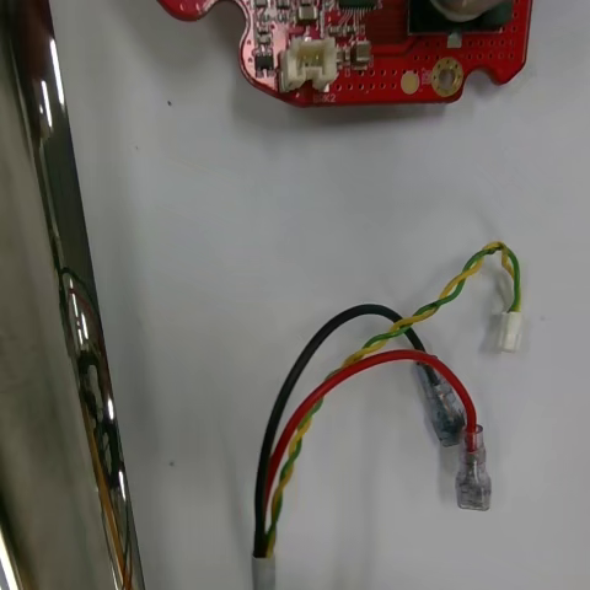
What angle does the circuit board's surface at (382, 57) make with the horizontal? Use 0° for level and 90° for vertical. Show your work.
Normal (right, down, forward): (0.19, 0.20, -0.96)
Up: (0.02, 0.19, -0.98)
Result: 10 degrees
